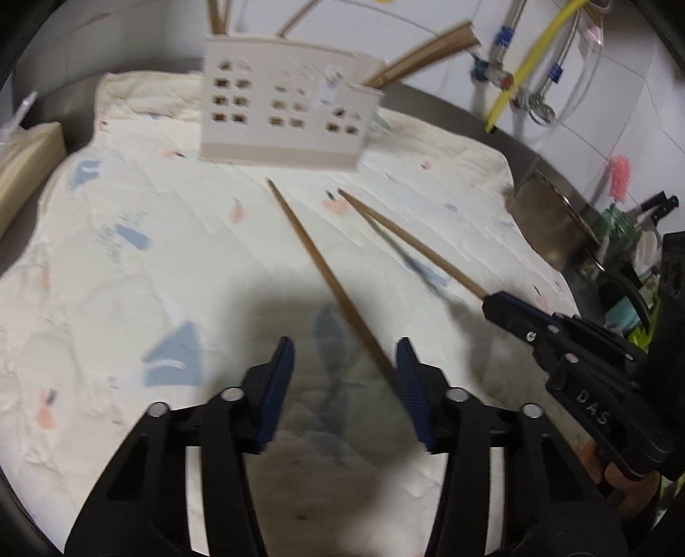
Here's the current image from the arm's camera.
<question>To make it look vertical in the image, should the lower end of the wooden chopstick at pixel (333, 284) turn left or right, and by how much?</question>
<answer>Turn it left by 32°</answer>
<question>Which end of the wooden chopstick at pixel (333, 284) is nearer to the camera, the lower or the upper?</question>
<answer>Lower</answer>
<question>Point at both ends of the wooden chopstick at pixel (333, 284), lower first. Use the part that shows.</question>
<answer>(401, 390) and (268, 178)</answer>
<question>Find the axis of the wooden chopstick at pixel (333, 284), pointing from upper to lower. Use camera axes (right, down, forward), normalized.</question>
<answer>(0.50, 0.76, -0.41)</answer>
